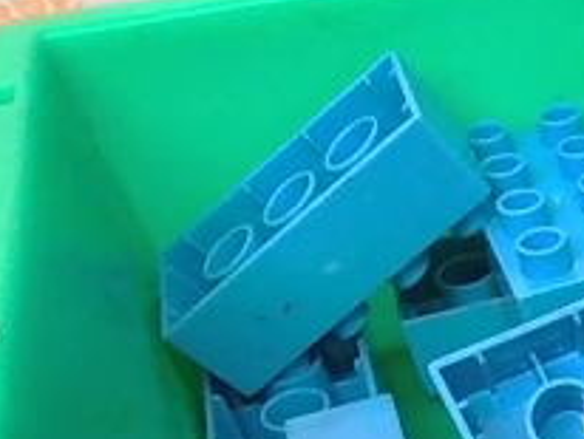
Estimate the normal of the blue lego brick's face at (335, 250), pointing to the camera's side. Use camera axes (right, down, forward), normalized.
x=0.02, y=0.37, z=-0.93

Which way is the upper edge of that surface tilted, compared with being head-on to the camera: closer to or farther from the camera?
Closer.

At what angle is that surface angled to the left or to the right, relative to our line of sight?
Right by 3 deg.

